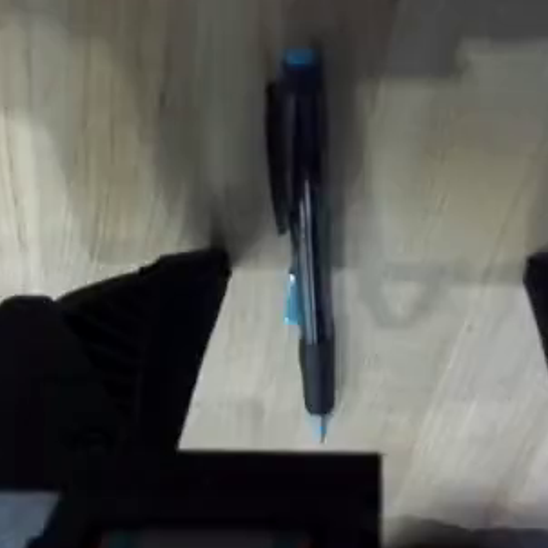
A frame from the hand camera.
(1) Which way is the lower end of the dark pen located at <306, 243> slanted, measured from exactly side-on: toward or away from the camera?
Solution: Away
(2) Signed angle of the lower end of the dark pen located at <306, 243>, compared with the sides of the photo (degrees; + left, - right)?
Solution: -5
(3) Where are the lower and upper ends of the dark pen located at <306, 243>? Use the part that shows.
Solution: <325, 439> and <288, 50>
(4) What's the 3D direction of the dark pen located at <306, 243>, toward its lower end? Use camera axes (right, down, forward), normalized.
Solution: (0.11, 0.77, 0.62)
